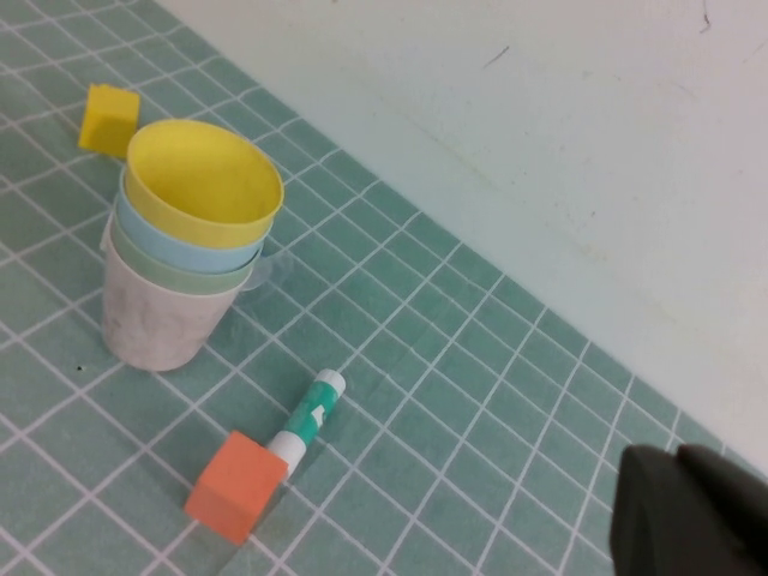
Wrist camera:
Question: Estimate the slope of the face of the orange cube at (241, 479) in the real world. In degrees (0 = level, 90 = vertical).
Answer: 6 degrees

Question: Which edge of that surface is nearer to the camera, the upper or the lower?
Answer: lower

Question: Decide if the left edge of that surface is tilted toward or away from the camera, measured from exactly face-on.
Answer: toward

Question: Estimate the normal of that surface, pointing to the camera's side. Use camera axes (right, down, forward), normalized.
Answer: (0.48, -0.54, -0.69)

